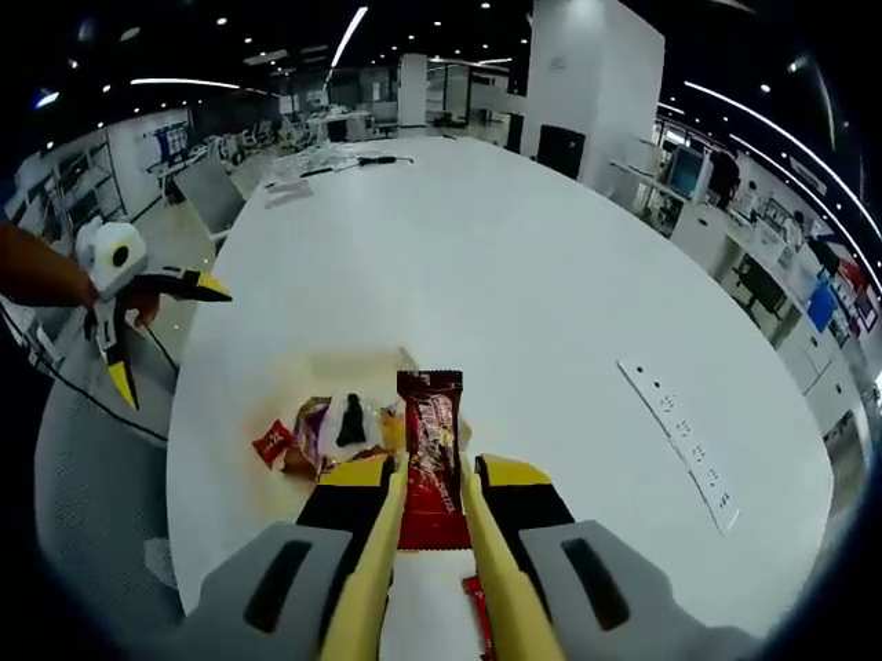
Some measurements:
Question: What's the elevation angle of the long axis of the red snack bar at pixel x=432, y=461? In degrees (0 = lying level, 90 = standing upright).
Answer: 6°

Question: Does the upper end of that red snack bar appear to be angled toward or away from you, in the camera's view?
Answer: away

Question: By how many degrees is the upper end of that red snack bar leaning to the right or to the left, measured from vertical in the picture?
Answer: 2° left

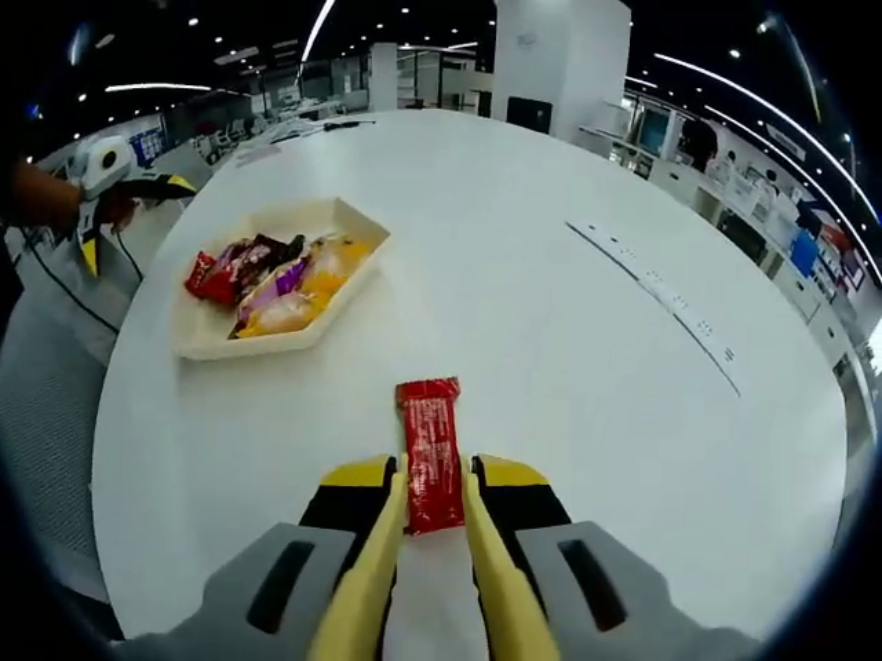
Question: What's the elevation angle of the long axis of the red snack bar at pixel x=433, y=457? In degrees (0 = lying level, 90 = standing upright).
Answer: 0°

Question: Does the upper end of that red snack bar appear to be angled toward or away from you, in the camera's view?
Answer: away

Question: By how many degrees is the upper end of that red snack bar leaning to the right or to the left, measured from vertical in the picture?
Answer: 5° left

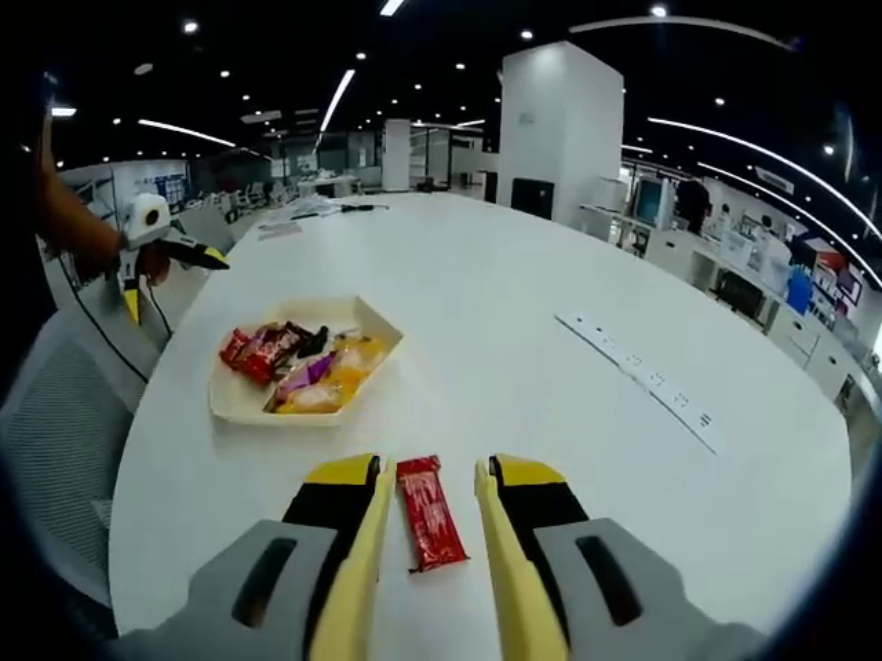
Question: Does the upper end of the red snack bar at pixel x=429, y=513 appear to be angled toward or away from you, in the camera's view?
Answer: away

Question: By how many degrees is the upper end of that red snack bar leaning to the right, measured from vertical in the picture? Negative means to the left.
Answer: -19

